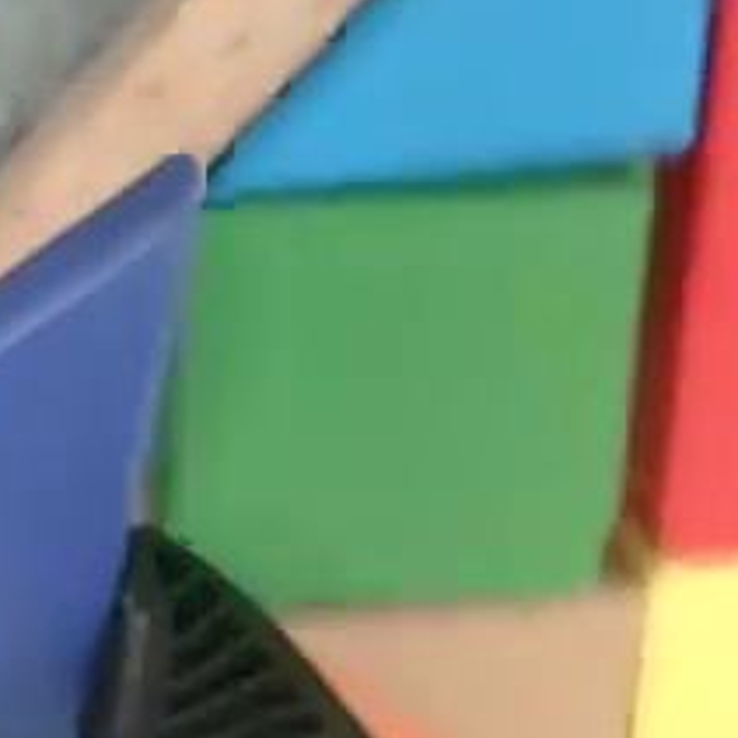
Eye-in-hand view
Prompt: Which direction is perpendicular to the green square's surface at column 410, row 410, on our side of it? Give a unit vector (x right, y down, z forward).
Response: [0.26, 0.48, -0.84]

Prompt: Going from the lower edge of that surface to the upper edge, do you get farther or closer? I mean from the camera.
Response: Closer.

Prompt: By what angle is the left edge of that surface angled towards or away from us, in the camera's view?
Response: Towards by 18°.

